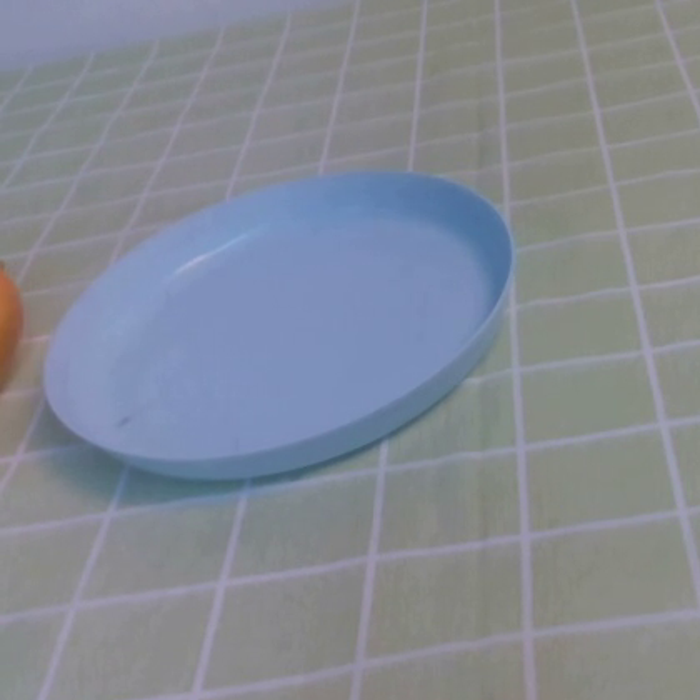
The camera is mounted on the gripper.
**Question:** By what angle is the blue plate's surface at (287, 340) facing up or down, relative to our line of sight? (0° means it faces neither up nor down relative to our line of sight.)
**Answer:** up by 54°

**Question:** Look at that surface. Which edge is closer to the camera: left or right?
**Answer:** the right edge

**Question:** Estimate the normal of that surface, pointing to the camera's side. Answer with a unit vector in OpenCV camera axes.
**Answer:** (-0.24, -0.77, -0.59)

